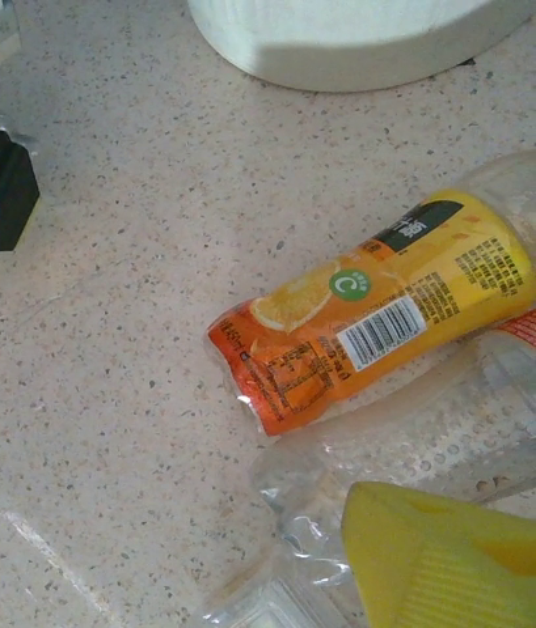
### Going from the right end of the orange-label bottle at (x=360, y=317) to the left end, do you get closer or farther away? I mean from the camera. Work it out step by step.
Ends: left (x=237, y=390); right (x=511, y=228)
Axis, right to left (right, down, forward): [-0.84, 0.53, -0.12]
Result: closer

